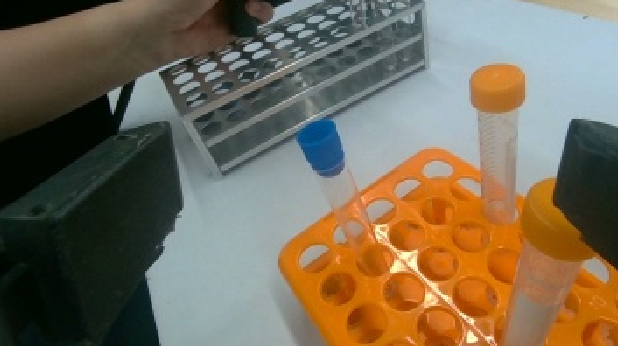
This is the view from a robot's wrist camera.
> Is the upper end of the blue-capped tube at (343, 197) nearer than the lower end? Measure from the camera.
Yes.
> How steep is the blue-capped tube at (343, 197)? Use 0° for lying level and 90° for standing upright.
86 degrees.
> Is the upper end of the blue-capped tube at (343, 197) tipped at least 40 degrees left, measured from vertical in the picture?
No.
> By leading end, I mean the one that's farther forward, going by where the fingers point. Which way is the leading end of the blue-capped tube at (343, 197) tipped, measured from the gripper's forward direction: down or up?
Down.
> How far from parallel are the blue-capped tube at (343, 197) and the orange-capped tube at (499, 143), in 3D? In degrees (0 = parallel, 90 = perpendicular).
2 degrees.
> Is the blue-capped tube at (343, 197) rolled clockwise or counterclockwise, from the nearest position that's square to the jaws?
Counterclockwise.
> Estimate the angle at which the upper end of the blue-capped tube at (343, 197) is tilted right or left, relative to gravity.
Left by 4 degrees.
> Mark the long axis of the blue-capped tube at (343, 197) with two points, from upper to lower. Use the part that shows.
(312, 122) and (377, 275)
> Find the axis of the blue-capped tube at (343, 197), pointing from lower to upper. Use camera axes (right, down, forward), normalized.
[-0.32, -0.66, -0.68]
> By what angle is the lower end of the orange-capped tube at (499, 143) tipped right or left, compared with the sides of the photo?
Right by 1 degree.
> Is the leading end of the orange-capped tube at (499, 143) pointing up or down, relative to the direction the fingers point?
Down.
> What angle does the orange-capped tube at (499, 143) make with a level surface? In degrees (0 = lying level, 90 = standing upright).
86 degrees.
